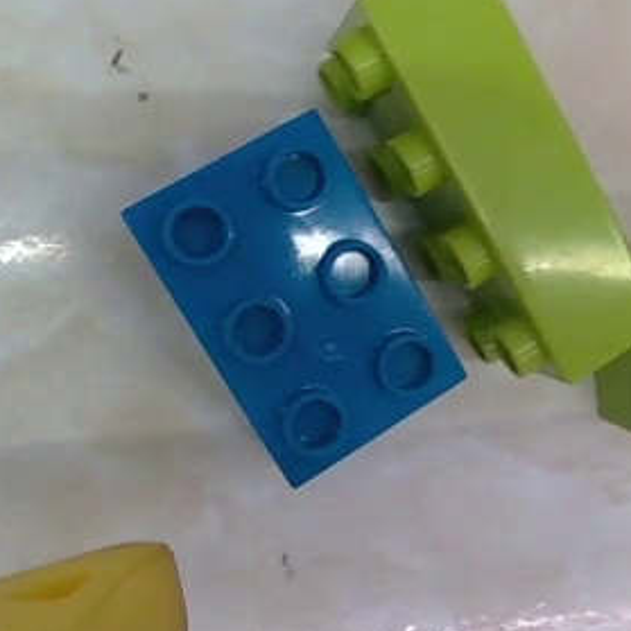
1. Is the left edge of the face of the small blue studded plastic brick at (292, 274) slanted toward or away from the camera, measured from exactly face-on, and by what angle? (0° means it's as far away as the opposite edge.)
3 degrees toward.
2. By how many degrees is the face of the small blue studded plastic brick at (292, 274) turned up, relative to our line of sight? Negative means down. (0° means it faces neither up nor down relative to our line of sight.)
-4
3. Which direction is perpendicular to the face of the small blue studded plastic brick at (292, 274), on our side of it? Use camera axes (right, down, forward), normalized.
x=0.08, y=0.11, z=-0.99
